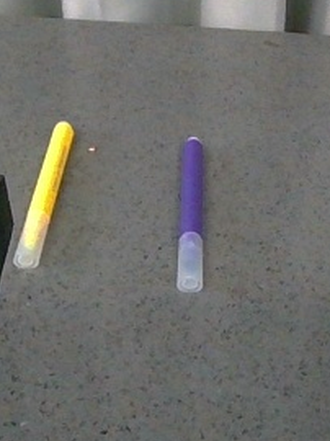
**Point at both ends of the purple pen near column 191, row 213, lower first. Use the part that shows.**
column 189, row 291 and column 192, row 137

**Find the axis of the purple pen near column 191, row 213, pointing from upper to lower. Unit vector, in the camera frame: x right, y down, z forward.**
(-0.04, 0.72, -0.69)

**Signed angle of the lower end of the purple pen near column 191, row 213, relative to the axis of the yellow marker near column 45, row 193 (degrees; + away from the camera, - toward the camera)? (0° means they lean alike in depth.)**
-3

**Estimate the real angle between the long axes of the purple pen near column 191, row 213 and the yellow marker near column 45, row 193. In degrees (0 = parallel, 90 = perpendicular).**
3°

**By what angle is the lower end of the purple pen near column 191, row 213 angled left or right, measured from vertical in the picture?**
1° left

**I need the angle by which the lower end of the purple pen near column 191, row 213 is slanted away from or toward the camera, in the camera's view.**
45° toward

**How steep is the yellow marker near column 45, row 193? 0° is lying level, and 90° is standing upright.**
5°

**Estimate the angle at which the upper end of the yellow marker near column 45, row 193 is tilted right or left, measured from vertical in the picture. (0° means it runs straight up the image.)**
16° right

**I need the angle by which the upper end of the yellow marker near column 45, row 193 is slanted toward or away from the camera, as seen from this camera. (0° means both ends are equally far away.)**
42° away

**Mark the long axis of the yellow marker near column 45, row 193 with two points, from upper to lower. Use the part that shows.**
column 66, row 122 and column 24, row 268

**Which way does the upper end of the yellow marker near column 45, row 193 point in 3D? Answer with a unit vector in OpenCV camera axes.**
(0.06, -0.75, 0.66)

